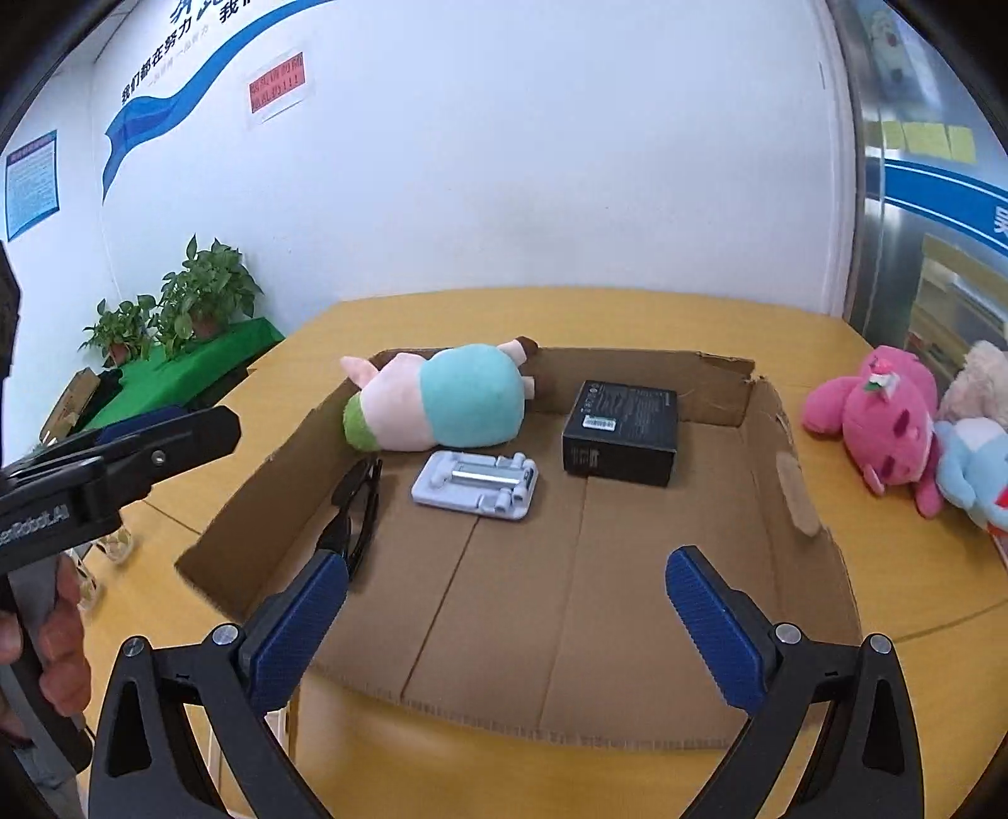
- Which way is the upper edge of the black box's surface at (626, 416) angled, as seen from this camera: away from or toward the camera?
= Away.
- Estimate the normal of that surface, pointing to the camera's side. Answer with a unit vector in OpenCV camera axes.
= (-0.12, -0.82, -0.56)
